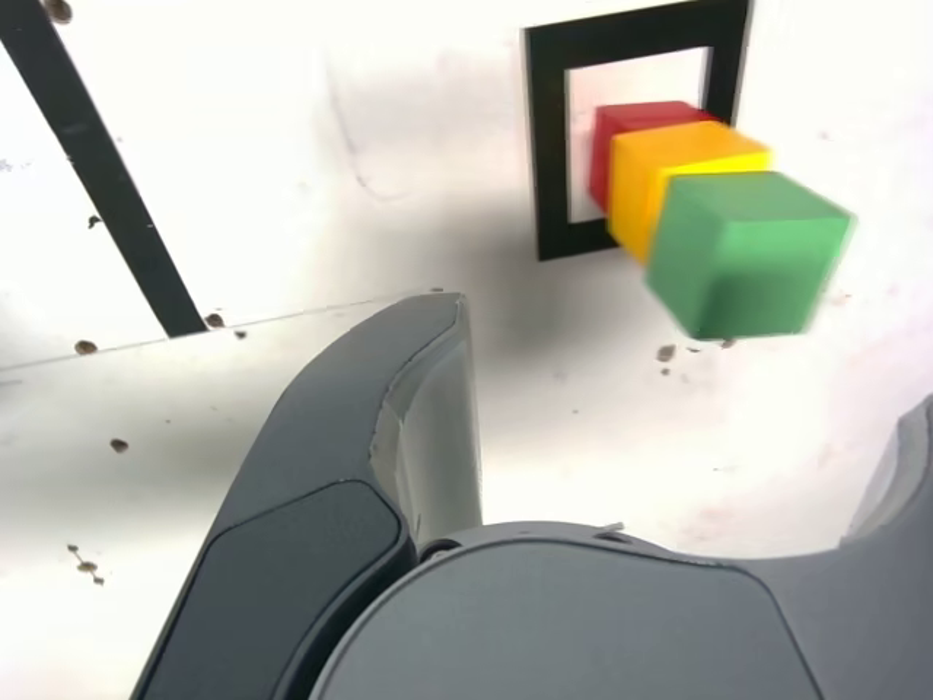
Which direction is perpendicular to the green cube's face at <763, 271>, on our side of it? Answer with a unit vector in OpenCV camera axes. (0.11, 0.58, -0.81)
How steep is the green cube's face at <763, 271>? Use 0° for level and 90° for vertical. 2 degrees
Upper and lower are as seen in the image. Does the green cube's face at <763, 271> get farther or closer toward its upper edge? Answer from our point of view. closer
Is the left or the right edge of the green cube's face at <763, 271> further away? right
